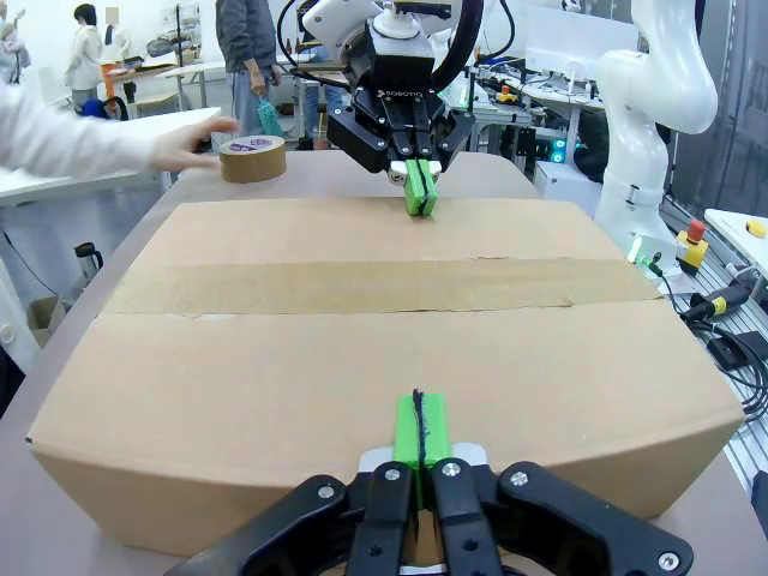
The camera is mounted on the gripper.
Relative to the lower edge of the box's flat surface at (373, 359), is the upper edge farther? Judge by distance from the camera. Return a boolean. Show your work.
Normal (right, down, forward): x=0.03, y=-0.81, z=-0.59
Result: true

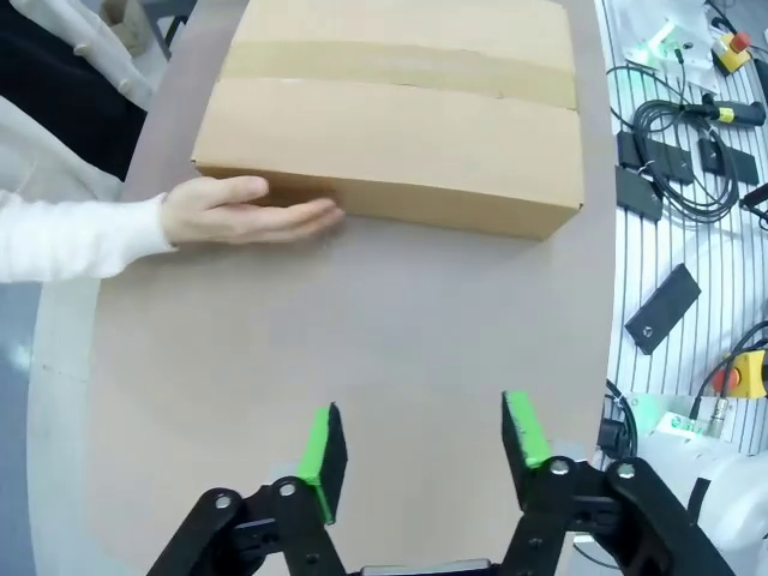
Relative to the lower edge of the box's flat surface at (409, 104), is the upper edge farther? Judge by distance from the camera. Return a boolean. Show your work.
Normal (right, down, forward): x=-0.02, y=-0.11, z=-0.99
Result: true

